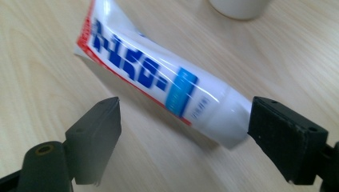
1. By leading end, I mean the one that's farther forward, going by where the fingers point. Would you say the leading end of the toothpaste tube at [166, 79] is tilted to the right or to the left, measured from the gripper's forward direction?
Left
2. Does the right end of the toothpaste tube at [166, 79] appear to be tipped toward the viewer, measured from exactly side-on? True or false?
True
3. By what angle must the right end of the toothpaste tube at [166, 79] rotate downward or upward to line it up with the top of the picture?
Turn it 34° up
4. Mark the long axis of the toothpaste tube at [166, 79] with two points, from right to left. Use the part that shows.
[248, 134] and [79, 20]
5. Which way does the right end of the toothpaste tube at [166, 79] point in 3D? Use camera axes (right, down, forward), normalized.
(0.81, 0.56, -0.15)
